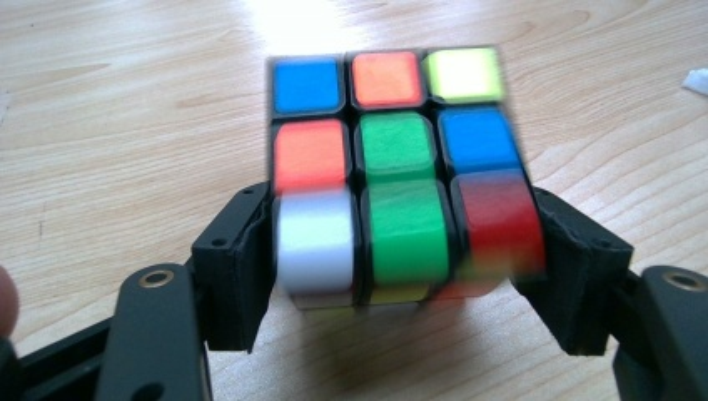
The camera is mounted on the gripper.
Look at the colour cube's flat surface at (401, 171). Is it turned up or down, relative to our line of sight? up
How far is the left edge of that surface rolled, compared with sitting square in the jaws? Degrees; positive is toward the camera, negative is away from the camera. -1
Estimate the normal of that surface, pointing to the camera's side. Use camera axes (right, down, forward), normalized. x=-0.01, y=-0.38, z=-0.93
